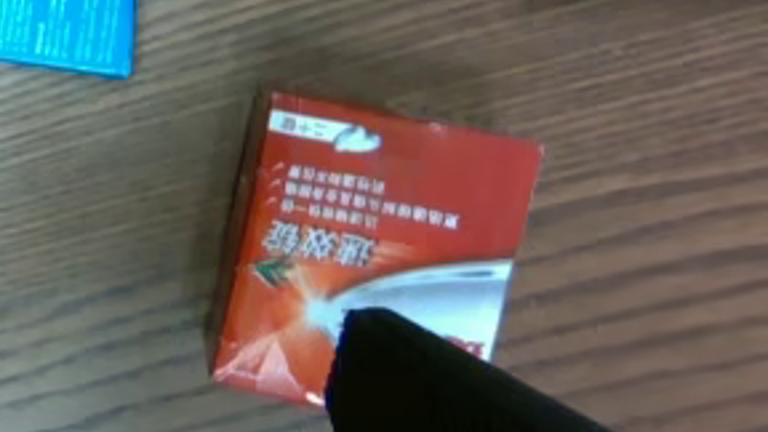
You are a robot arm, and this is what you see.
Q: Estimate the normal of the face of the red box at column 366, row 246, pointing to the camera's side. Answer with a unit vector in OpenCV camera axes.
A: x=0.27, y=0.20, z=-0.94
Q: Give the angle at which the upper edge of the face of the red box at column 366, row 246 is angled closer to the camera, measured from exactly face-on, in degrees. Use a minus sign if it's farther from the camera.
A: 14
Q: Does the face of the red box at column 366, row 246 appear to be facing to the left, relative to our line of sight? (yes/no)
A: No
